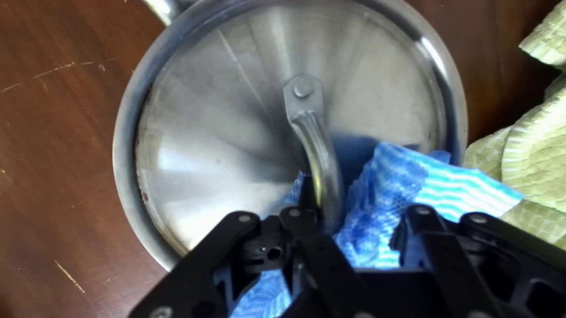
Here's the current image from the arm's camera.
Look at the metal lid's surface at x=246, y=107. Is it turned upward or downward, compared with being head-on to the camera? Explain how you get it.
Normal (right, down, forward): (0.08, 0.29, -0.95)
Result: down
